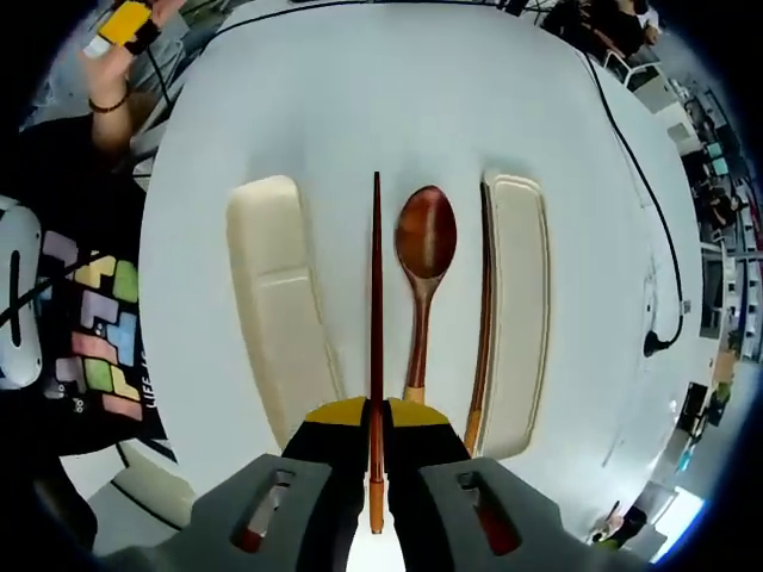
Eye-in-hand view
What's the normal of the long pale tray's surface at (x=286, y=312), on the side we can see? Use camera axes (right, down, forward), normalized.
[0.07, 0.01, -1.00]
